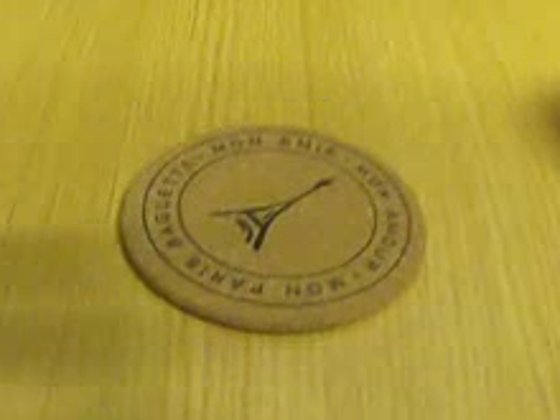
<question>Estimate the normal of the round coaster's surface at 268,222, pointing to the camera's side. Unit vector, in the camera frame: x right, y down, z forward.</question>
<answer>[0.10, -0.71, -0.70]</answer>
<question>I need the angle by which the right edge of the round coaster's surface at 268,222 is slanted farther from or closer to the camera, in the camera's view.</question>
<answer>7° farther</answer>
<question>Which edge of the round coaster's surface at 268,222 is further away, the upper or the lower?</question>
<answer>Upper</answer>
